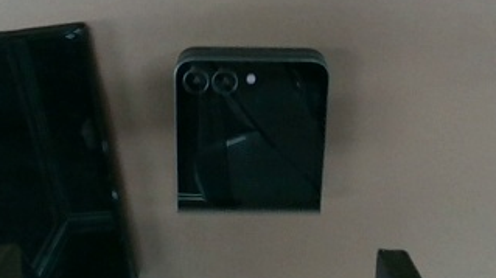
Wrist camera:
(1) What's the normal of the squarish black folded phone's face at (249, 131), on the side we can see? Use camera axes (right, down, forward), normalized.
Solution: [0.01, 0.45, -0.89]
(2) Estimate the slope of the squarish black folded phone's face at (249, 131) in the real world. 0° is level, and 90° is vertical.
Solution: 2°
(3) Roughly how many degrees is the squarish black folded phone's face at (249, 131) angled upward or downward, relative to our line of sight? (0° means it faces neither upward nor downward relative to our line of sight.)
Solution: 26° down
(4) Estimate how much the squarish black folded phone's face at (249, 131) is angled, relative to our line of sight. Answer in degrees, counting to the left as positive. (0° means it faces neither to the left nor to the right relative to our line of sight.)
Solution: -1
